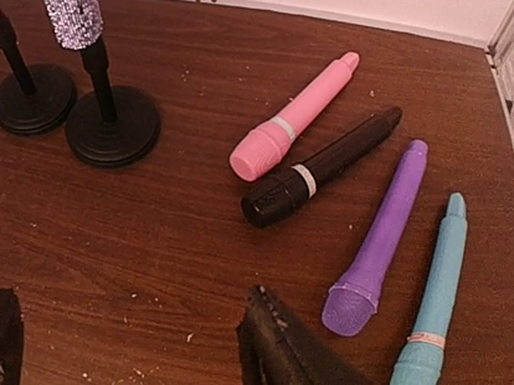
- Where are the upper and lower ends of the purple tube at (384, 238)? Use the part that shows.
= (420, 140) and (336, 332)
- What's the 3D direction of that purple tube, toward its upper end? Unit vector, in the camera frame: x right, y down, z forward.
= x=0.50, y=-0.69, z=0.52
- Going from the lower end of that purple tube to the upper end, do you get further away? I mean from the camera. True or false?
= True
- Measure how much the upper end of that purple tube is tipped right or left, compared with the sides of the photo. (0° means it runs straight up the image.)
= 24 degrees right
